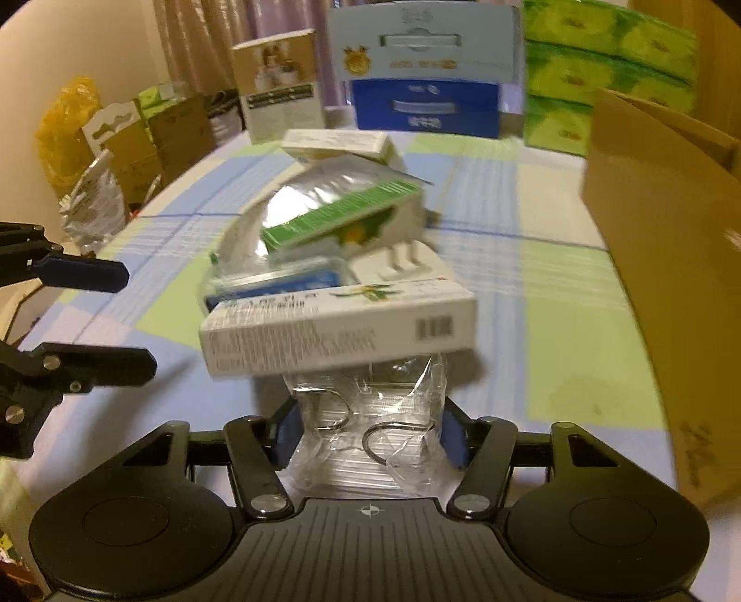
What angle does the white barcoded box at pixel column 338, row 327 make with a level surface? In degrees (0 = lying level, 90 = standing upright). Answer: 4°
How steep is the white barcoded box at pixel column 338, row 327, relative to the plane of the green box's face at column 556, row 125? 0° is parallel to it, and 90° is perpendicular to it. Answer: 30°
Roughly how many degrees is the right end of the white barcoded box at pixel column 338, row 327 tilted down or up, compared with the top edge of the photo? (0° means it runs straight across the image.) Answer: up by 8°
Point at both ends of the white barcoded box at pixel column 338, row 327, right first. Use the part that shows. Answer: column 477, row 308 and column 201, row 346
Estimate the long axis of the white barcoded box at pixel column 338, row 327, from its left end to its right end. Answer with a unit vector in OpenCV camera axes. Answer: (0.99, -0.13, 0.11)
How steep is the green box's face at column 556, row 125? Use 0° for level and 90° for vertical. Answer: 88°
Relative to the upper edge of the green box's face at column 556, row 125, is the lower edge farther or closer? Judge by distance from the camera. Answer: farther
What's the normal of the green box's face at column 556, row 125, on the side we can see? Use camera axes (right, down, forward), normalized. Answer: (-0.35, 0.65, -0.67)
